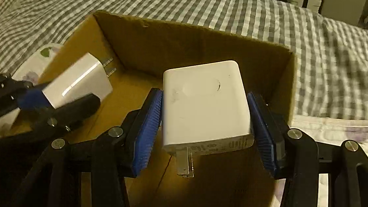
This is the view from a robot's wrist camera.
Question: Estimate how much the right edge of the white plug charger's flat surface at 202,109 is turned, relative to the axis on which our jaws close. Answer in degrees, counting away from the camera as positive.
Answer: -5

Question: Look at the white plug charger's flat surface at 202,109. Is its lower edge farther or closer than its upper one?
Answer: closer

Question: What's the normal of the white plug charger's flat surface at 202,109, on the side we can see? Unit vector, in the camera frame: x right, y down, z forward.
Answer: [-0.16, -0.46, -0.87]

